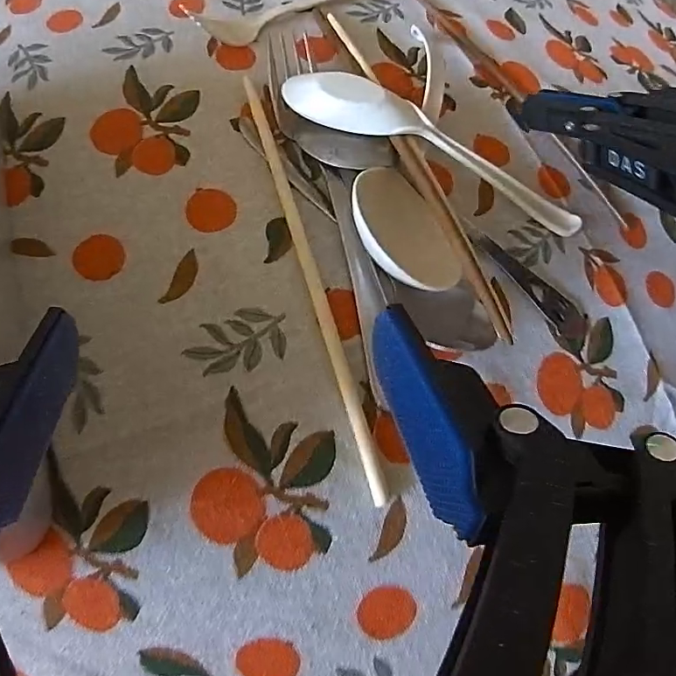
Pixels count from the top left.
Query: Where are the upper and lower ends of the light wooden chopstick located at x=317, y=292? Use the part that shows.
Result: x=244, y=77 and x=382, y=507
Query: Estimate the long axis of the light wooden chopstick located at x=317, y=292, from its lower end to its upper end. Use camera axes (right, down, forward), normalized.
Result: [-0.30, -0.92, 0.24]
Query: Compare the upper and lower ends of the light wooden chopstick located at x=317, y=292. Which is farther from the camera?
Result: The upper end
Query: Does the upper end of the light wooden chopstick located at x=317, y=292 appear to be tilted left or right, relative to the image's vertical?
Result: Left
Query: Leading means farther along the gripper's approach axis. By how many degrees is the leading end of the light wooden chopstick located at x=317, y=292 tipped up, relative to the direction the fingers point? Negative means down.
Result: 40
